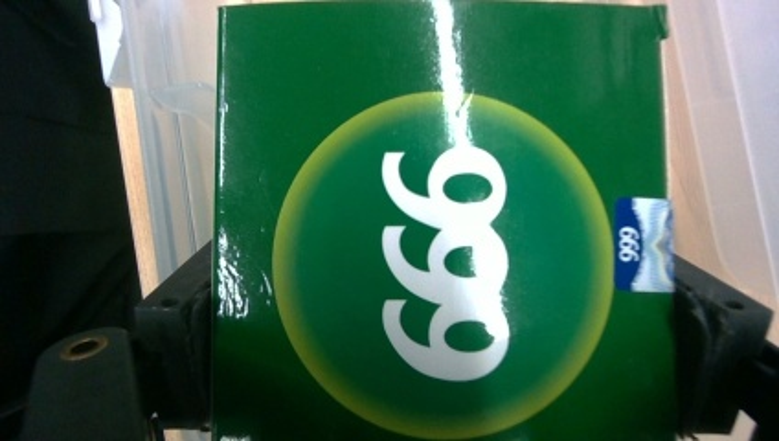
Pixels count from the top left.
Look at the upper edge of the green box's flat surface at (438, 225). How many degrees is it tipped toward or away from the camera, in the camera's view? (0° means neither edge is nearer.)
1 degree away from the camera.
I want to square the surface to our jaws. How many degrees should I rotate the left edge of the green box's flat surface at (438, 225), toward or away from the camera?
Turn it 1 degree toward the camera.
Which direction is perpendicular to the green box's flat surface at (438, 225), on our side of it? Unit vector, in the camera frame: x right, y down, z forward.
(-0.01, -0.02, -1.00)
